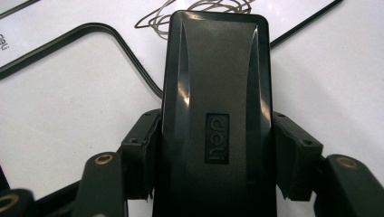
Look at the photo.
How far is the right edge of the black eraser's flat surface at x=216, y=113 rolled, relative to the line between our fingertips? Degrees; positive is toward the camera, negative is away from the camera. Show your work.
Normal (right, down, forward): x=-0.01, y=-0.25, z=-0.97
Line between the fingertips: x=1.00, y=0.01, z=0.01
Result: 1
